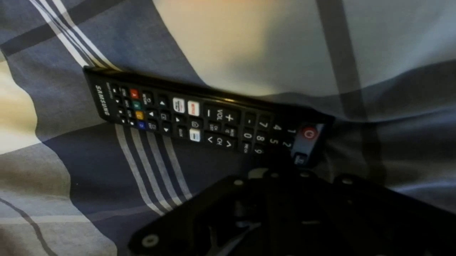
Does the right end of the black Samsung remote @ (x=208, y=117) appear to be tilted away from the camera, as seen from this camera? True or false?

false

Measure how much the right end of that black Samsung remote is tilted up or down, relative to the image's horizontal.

13° down

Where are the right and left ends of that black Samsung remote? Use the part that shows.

(x=326, y=144) and (x=79, y=88)

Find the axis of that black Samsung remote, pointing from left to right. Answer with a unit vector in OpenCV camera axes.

[0.92, 0.22, -0.31]

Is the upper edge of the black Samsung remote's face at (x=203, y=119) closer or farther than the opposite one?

closer

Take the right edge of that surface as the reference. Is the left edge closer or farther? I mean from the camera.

farther

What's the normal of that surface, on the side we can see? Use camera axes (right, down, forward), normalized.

[-0.38, 0.44, -0.81]

